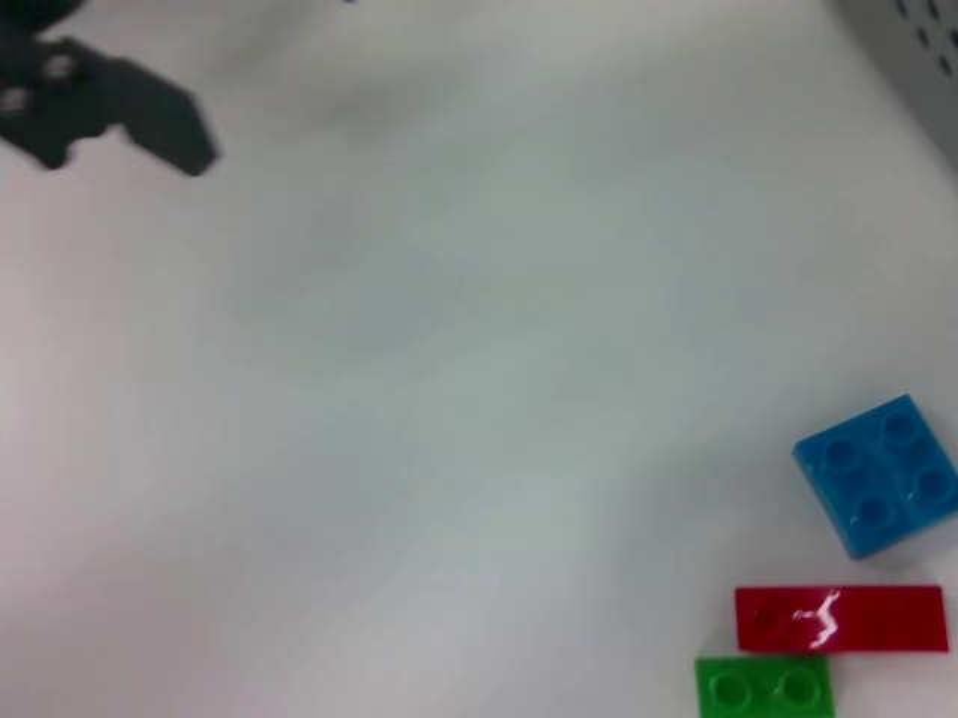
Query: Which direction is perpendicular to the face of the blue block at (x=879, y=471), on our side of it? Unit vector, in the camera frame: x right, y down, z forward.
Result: [-0.23, -0.32, -0.92]
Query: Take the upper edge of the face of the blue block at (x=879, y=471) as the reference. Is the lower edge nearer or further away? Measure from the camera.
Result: Nearer.
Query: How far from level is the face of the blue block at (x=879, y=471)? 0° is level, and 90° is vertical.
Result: 1 degree.
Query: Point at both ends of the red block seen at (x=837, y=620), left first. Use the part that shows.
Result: (x=736, y=620) and (x=946, y=619)
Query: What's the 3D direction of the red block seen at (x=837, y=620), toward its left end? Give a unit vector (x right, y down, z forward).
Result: [-0.97, 0.08, 0.24]
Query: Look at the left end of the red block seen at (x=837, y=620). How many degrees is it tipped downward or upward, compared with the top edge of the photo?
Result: 0 degrees.
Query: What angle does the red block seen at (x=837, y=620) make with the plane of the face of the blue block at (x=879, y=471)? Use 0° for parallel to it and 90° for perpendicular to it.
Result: 2 degrees.
